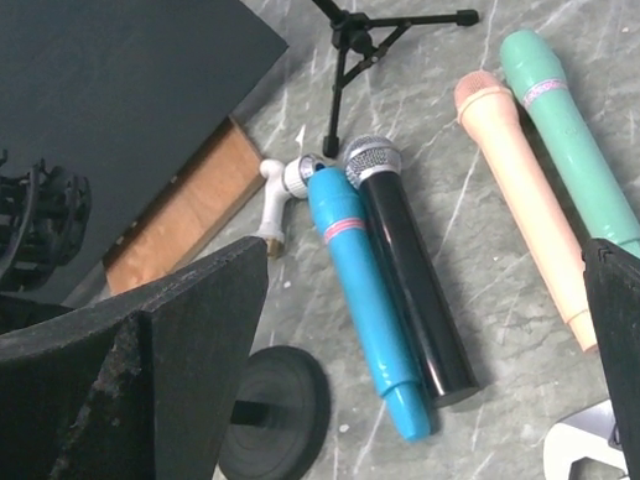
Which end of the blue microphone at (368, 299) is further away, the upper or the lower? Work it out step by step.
Ends: upper (321, 169); lower (419, 439)
Axis, lower to upper (right, down, forward): [-0.27, -0.82, 0.51]
Result: the upper end
